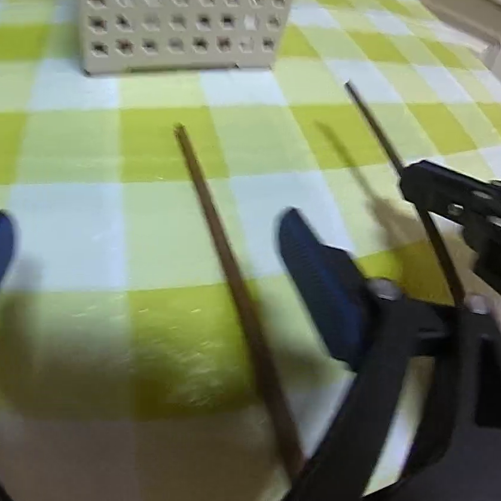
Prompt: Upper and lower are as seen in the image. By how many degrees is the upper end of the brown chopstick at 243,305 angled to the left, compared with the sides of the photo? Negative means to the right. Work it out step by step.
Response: Ends: upper 178,124; lower 300,479
Result: 19

